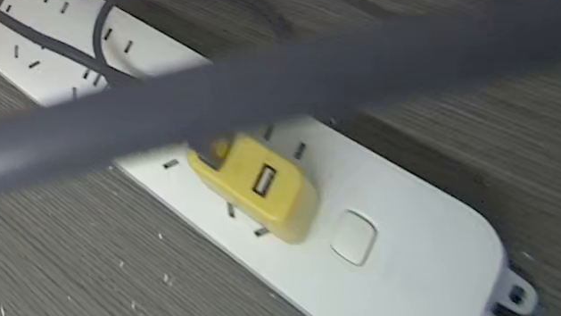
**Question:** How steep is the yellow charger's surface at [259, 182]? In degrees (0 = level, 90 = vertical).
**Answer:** 4°

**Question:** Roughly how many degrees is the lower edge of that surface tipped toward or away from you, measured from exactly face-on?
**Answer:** 7° toward

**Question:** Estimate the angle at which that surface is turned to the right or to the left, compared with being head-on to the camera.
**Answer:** 3° left

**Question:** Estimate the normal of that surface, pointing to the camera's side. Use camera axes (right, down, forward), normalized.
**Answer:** (-0.04, -0.15, -0.99)

